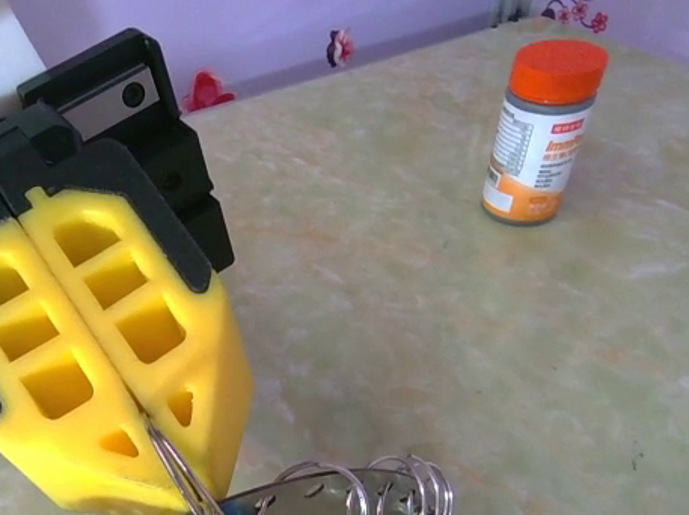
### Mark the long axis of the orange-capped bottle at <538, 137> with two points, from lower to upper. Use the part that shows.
<512, 223> and <568, 39>

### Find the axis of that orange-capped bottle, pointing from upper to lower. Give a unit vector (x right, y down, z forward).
x=-0.04, y=0.80, z=0.59

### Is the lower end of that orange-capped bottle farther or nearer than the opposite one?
farther

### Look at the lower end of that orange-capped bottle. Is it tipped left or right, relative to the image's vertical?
left

